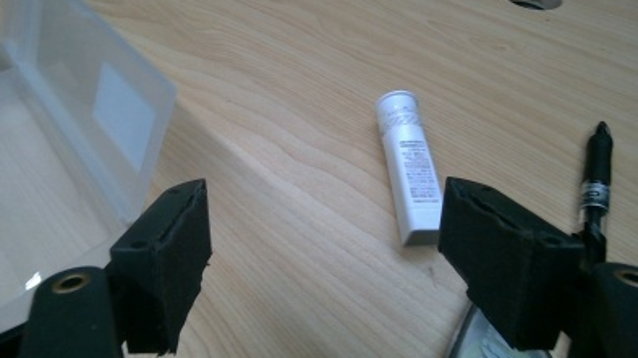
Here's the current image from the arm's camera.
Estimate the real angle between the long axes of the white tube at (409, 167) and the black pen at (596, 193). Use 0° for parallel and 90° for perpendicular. 28°
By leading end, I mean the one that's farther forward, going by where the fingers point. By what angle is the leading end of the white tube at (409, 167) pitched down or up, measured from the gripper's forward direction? 39° up
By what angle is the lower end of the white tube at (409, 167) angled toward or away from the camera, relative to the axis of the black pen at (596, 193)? 5° away
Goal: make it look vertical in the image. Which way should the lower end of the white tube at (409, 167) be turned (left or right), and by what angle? turn it 12° left
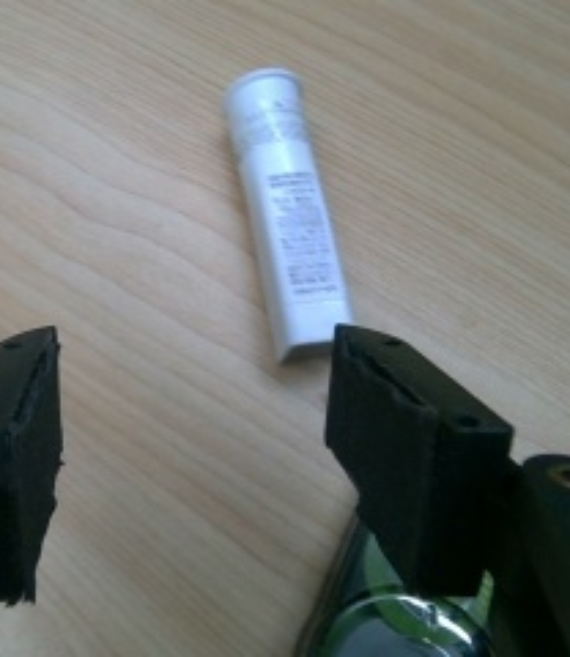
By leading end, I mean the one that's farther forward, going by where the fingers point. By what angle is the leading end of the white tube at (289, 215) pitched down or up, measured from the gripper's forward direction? 55° up
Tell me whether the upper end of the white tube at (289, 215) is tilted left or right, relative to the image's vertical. left
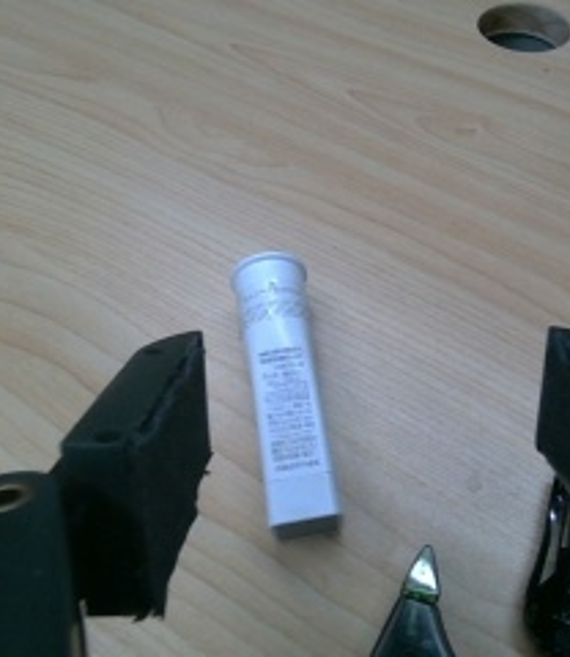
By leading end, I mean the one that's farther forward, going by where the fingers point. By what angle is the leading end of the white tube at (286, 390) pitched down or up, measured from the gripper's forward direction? 40° up
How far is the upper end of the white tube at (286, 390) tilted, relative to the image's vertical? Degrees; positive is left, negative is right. 7
